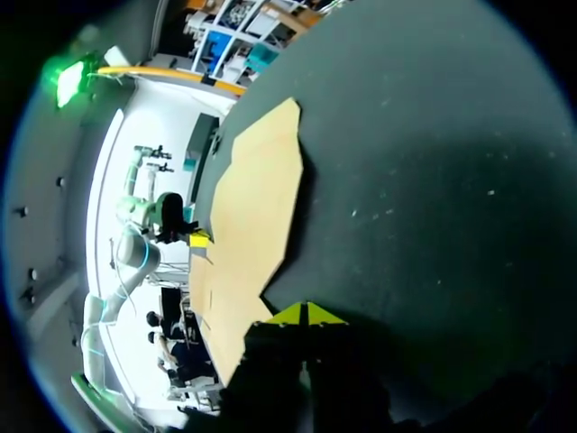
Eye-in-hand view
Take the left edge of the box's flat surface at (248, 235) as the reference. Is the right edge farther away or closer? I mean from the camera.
Closer

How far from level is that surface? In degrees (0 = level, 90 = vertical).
1°

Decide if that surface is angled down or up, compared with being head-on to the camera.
Up

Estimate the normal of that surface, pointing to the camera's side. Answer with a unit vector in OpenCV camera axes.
x=-0.82, y=-0.18, z=-0.54

